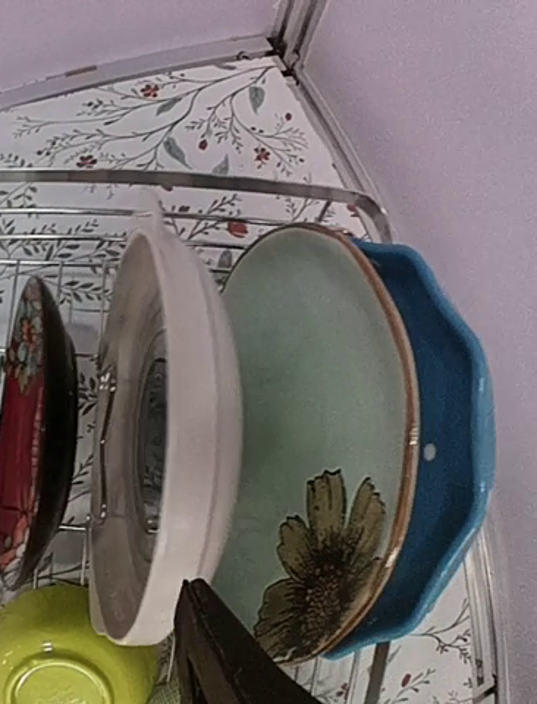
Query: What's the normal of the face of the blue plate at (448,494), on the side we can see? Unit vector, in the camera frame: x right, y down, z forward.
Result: (-0.87, -0.12, -0.47)
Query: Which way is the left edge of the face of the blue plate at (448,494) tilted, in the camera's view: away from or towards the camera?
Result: Away
